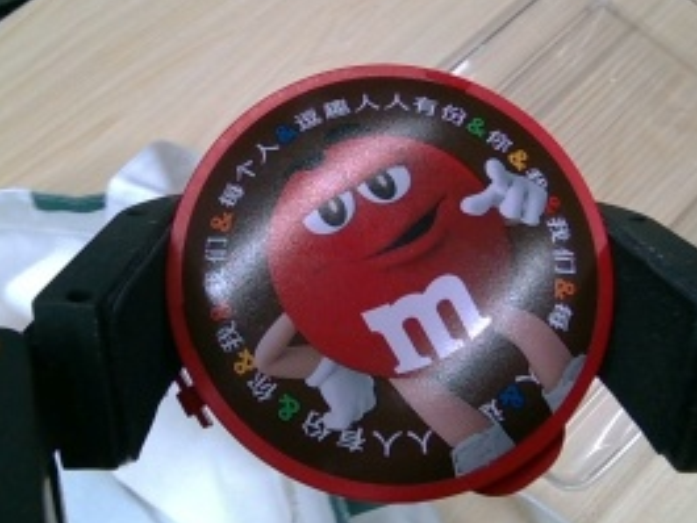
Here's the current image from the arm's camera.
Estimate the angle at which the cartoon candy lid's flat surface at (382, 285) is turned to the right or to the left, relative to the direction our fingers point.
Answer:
0°
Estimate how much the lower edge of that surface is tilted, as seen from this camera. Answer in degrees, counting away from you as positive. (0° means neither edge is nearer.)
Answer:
-4
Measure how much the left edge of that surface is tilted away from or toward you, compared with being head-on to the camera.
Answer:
toward by 5°
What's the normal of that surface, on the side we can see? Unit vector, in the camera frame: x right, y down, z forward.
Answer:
(0.02, -0.11, -0.99)
